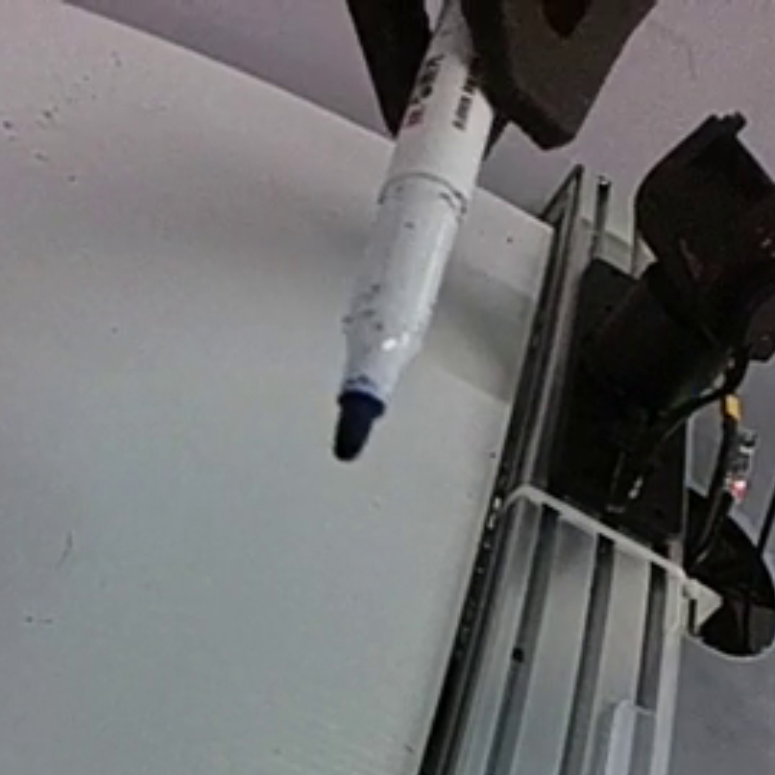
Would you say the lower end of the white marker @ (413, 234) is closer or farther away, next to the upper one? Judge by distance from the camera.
closer
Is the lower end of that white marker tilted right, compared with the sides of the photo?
nope
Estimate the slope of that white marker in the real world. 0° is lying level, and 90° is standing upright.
16°
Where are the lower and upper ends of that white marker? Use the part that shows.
(349, 461) and (477, 7)
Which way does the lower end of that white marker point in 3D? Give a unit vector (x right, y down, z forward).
(-0.22, 0.82, -0.53)
